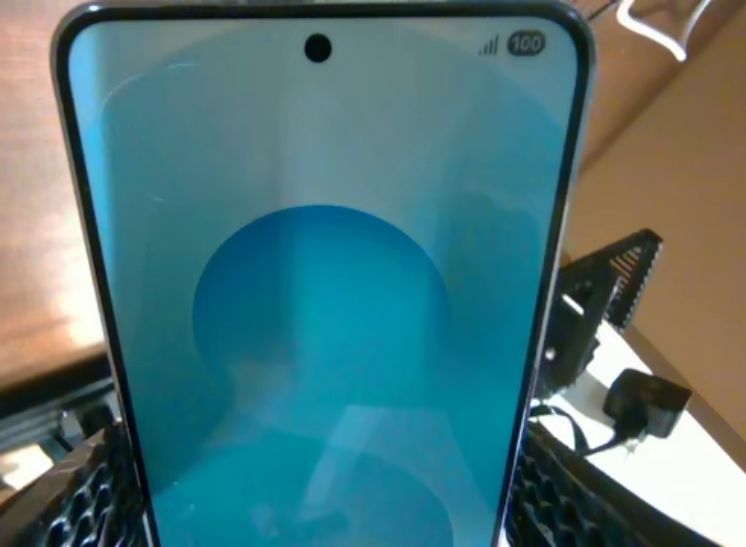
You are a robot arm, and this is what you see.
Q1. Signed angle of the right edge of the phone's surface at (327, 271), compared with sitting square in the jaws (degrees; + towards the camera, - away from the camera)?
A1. 1

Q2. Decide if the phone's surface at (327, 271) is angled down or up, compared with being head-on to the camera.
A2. Down.

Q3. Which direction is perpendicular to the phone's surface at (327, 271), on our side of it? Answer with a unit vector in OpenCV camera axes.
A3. [0.07, 0.34, -0.94]

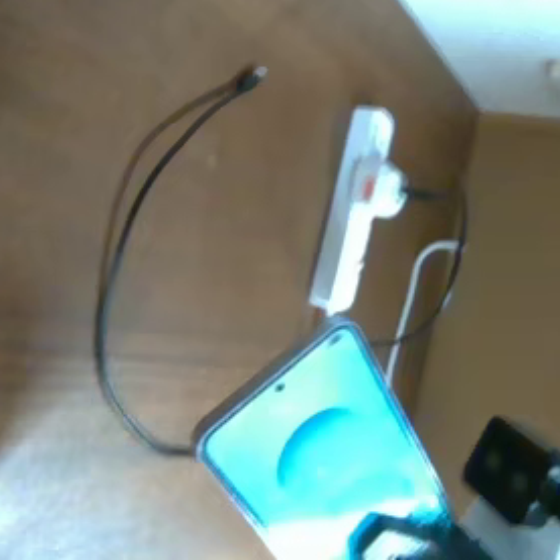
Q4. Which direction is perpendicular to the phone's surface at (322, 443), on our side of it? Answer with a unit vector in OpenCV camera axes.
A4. [0.47, 0.37, -0.80]

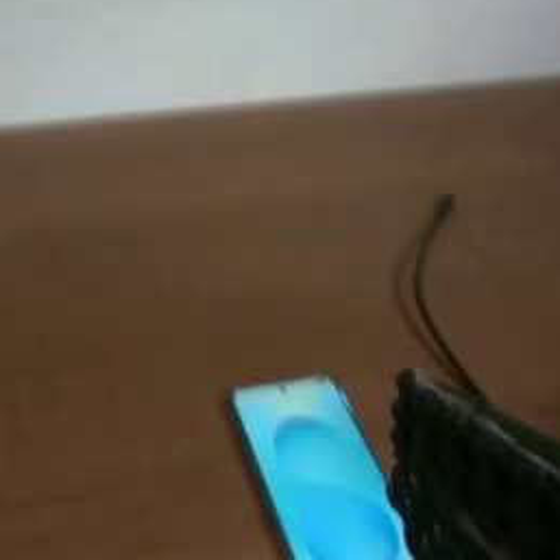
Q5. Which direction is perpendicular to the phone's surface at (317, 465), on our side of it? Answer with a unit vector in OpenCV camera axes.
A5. [0.15, -0.67, -0.73]

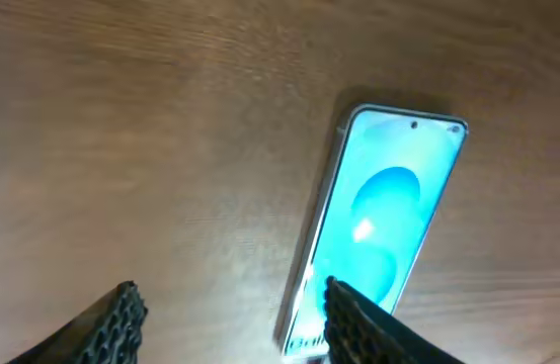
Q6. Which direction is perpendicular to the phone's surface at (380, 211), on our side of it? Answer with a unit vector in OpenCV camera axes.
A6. [0.39, 0.38, -0.84]

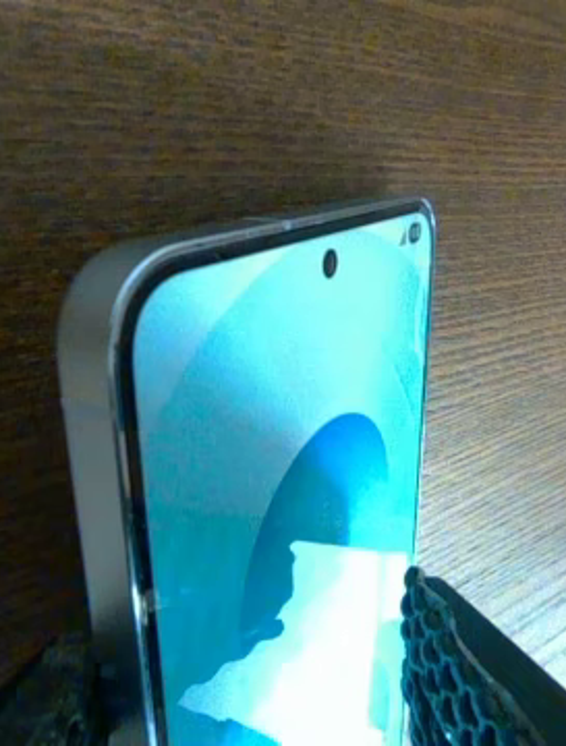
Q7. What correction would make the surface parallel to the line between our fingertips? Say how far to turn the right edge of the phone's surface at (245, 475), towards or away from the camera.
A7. Turn it towards the camera by 48 deg.

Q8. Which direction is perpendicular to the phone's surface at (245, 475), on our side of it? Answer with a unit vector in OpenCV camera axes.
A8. [0.74, 0.19, -0.64]

